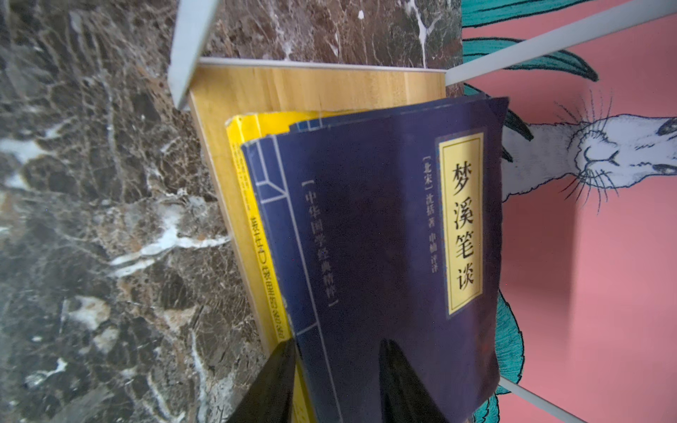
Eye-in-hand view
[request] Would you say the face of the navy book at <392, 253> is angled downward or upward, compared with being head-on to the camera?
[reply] Down
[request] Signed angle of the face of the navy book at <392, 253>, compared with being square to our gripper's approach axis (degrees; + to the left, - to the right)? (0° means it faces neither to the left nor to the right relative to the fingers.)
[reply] -29
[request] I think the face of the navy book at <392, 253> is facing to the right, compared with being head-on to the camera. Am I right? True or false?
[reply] True
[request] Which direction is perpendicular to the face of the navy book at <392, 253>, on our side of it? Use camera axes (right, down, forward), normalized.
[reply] (0.49, 0.11, -0.87)
